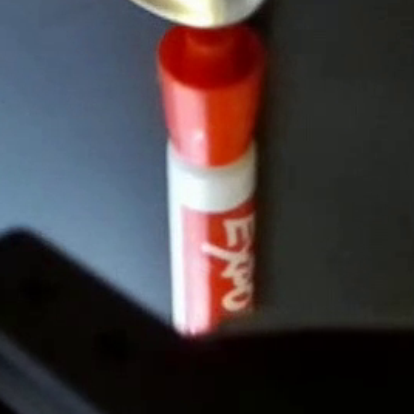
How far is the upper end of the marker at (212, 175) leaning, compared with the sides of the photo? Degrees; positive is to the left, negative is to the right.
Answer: 1
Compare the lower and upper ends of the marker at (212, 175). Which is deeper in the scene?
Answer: the lower end
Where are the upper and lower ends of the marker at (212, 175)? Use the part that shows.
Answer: (209, 25) and (215, 334)
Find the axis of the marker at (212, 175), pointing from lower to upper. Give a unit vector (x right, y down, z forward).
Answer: (-0.01, -0.61, -0.79)
